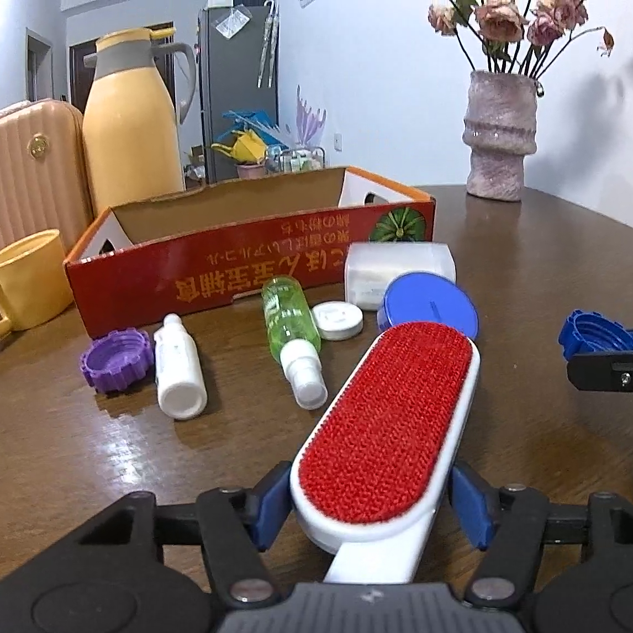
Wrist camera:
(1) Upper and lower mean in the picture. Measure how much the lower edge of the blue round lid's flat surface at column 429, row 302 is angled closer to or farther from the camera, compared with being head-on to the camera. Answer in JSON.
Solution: {"direction": "closer", "degrees": 45}
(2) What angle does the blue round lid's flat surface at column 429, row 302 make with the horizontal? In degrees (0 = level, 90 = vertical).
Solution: 20°
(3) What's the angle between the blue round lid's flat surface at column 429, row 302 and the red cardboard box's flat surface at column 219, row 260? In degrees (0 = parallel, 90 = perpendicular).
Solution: 72°
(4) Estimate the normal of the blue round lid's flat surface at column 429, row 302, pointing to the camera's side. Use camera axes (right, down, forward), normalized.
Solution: [0.04, -0.66, -0.75]
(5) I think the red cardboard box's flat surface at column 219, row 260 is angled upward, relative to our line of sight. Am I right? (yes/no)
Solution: no
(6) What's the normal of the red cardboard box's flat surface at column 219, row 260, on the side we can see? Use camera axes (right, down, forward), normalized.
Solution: [0.31, 0.48, -0.82]
